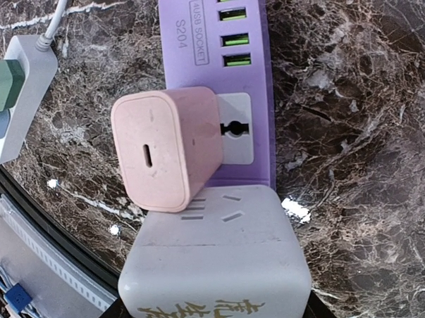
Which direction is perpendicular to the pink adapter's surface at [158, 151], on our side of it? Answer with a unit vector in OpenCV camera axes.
[-0.29, 0.30, -0.91]
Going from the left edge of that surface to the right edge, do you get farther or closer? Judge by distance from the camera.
closer
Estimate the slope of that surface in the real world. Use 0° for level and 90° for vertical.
1 deg
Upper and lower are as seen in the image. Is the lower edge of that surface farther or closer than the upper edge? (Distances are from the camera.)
farther
